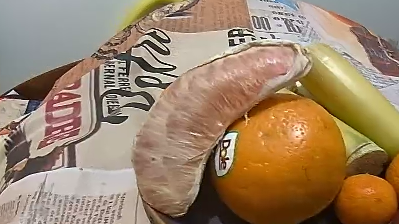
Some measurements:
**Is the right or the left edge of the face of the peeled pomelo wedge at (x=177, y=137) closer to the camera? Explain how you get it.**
Normal (right, down, forward): (-0.32, -0.14, -0.94)
Result: right

